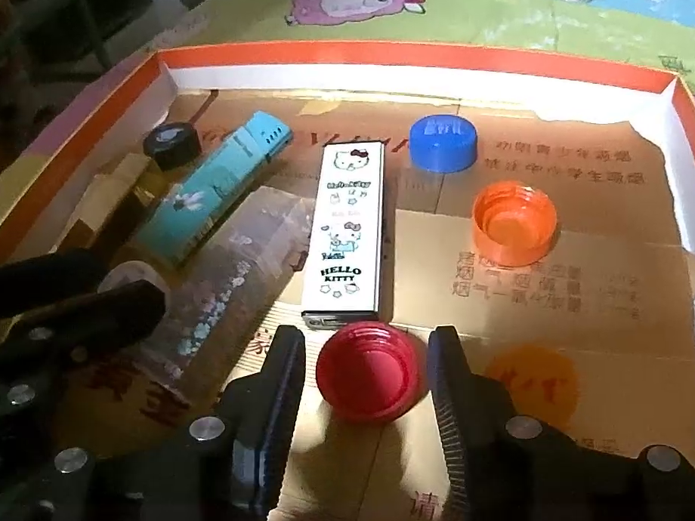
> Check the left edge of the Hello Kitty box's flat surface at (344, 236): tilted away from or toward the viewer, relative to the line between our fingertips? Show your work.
Normal (right, down, forward): [-0.19, -0.55, -0.82]
Line between the fingertips: [1.00, 0.00, -0.04]
Result: away
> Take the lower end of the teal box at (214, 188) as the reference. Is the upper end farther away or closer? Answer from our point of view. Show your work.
Ends: upper (279, 118); lower (151, 261)
Axis, lower to upper (right, down, forward): [0.53, -0.76, 0.36]
Result: farther away
